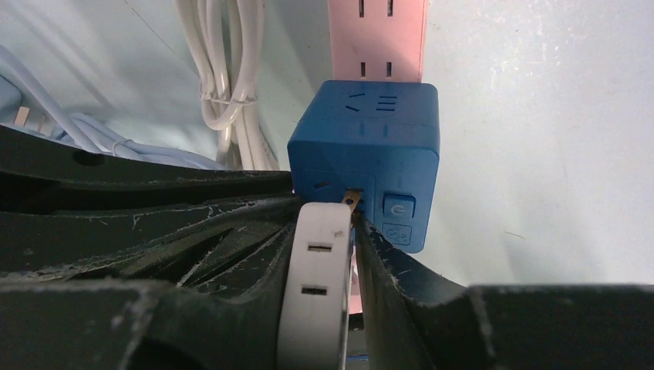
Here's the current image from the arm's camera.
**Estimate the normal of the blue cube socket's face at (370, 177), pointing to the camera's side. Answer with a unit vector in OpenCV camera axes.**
(-0.22, 0.58, -0.78)

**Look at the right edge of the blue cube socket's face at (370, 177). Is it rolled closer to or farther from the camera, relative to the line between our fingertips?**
closer to the camera

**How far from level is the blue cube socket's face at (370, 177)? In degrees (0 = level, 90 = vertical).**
3°

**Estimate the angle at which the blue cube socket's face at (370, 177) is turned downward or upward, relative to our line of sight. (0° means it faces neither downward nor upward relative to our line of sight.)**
downward by 35°

